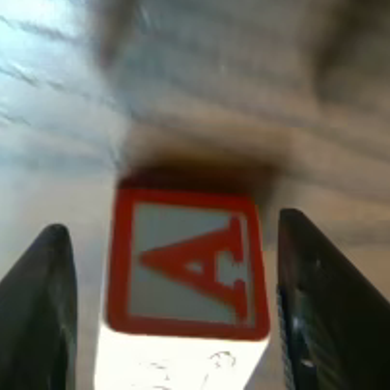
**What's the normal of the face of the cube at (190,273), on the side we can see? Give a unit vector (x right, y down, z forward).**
x=0.19, y=-0.63, z=-0.75

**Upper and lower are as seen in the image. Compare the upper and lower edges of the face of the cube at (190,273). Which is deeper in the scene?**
upper

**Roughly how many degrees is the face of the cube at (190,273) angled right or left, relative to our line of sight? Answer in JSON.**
{"direction": "right", "degrees": 13}

